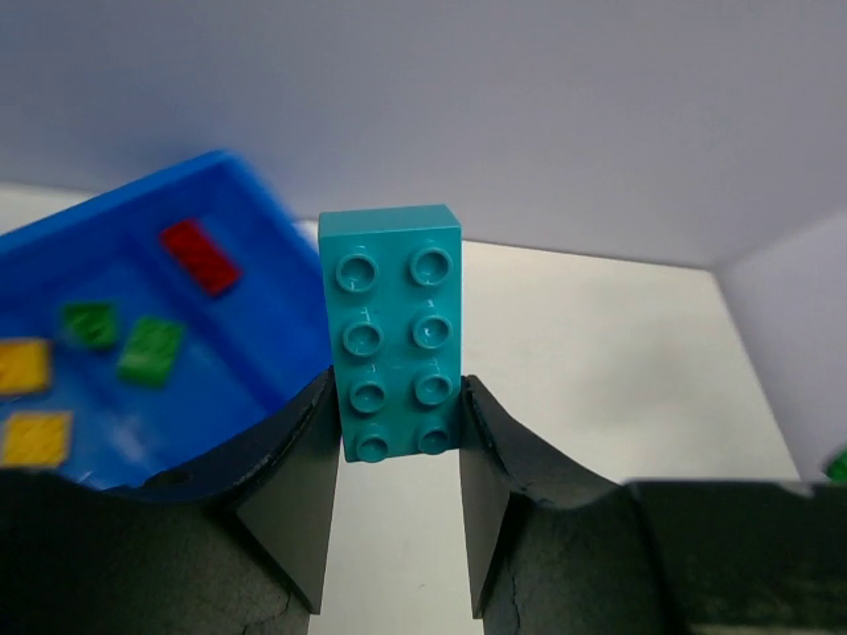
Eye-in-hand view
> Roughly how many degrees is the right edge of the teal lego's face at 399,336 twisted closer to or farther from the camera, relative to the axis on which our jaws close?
Farther by 9°.
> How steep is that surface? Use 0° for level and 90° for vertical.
53°.
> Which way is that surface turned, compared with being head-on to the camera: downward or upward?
Down.
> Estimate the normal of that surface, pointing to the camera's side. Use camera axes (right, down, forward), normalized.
[0.15, 0.42, -0.90]
